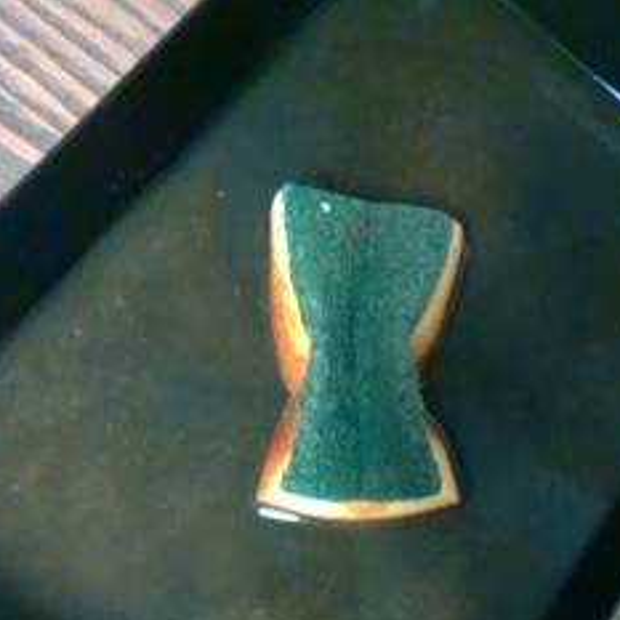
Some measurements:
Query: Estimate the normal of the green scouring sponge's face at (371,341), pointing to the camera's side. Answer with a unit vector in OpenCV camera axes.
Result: [0.00, -0.29, -0.96]
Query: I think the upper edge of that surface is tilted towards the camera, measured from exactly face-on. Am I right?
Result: no
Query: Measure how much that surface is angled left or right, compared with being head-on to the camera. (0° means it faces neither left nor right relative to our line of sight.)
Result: right by 3 deg
